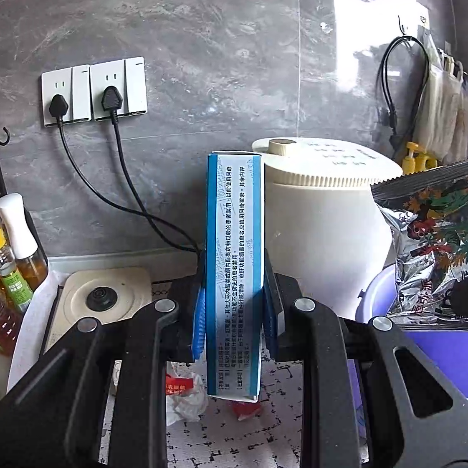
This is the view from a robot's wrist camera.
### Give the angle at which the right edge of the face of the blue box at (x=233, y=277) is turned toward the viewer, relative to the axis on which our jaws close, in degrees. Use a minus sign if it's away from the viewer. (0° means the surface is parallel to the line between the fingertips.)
-1

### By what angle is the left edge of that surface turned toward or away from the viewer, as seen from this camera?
Toward the viewer by 2°

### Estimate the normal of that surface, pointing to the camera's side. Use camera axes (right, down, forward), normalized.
(0.04, -0.02, -1.00)

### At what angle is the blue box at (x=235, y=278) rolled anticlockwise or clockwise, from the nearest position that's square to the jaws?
0°

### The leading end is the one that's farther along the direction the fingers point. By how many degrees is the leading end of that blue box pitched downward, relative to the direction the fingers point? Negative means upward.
-64

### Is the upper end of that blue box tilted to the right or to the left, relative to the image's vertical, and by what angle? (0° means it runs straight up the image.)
0°

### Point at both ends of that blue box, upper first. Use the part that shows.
(x=236, y=151) and (x=234, y=402)

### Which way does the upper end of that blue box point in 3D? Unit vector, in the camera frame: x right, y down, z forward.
(0.00, -1.00, 0.02)

